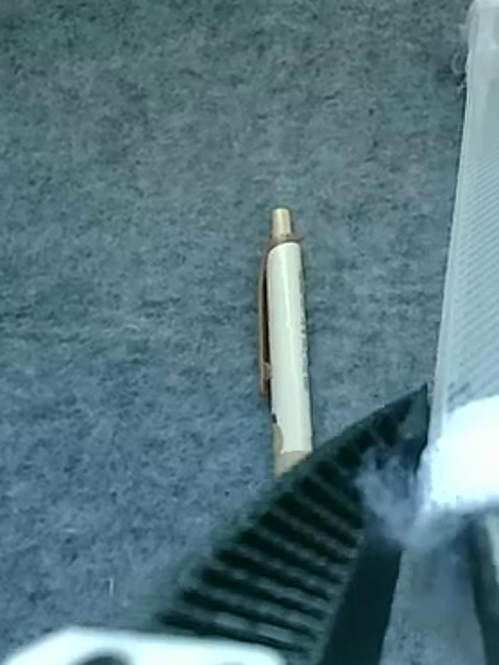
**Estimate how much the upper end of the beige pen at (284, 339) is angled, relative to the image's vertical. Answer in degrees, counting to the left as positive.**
3

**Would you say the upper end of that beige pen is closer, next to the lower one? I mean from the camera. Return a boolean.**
false

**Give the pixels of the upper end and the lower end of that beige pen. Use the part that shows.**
(277, 208) and (291, 473)

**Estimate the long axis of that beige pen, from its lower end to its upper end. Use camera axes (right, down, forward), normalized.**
[-0.04, -0.94, 0.33]

